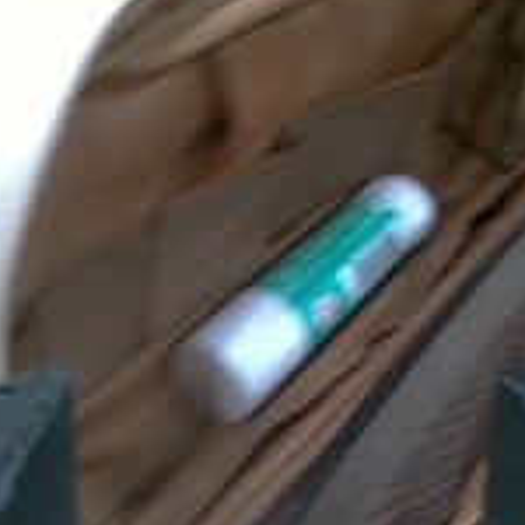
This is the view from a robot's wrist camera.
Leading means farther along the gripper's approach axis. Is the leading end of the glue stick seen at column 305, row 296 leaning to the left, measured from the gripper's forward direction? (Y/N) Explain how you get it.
Ends: right column 425, row 190; left column 192, row 396
Axis, left to right (right, down, forward): (0.62, -0.50, 0.61)
Fingers: (-0.07, -0.16, 0.98)
Result: N

